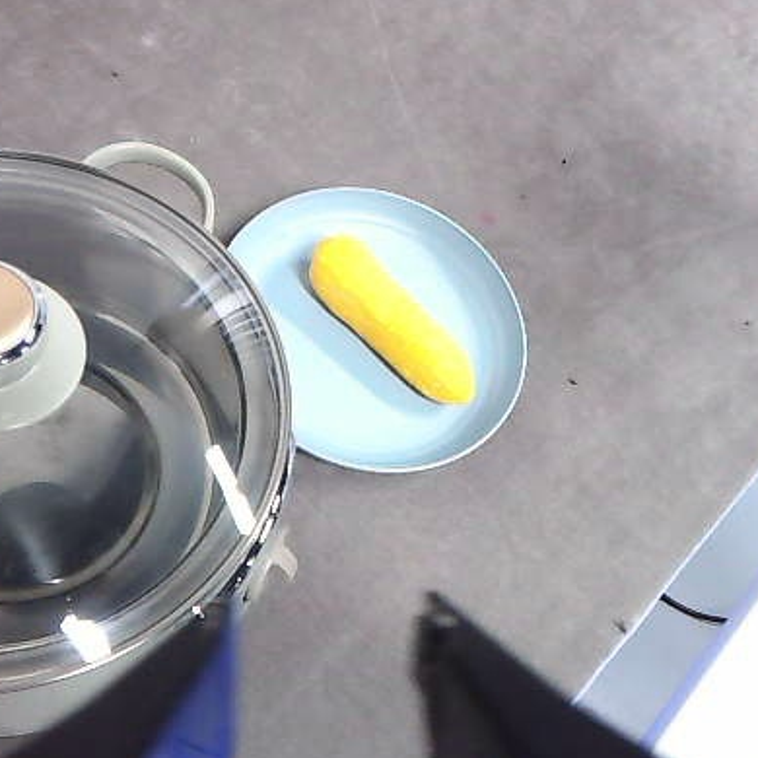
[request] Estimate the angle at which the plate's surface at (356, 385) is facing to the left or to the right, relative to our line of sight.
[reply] 14 degrees to the right
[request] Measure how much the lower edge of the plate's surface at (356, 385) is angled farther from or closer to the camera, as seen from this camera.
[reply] 25 degrees closer to the camera
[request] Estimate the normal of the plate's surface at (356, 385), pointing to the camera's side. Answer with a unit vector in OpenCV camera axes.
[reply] x=0.24, y=-0.41, z=-0.88
